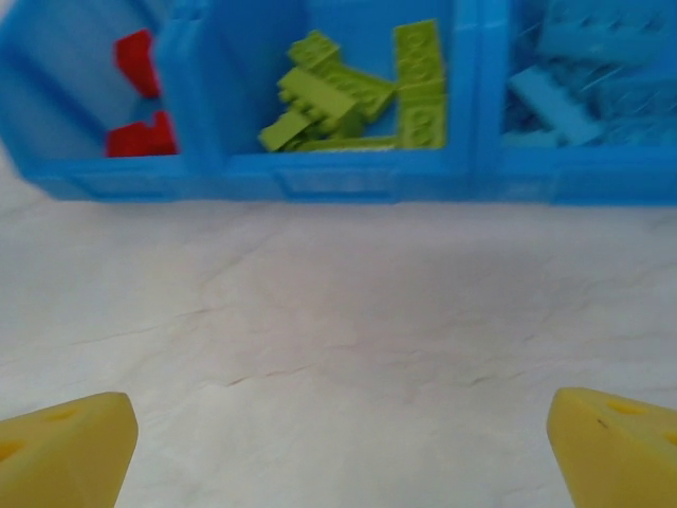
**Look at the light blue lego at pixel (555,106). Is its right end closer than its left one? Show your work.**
Ends: right (593,141); left (517,71)
Axis, left to right (right, down, forward): (0.43, 0.78, -0.46)
Result: Yes

